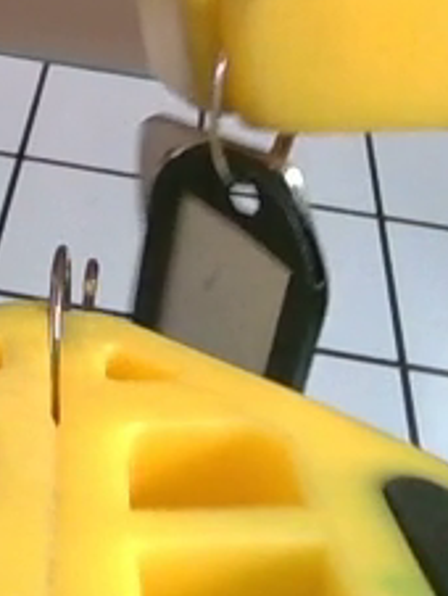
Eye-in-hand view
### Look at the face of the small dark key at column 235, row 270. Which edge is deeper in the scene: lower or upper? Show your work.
Normal (right, down, forward): x=-0.68, y=0.32, z=-0.66
Result: lower

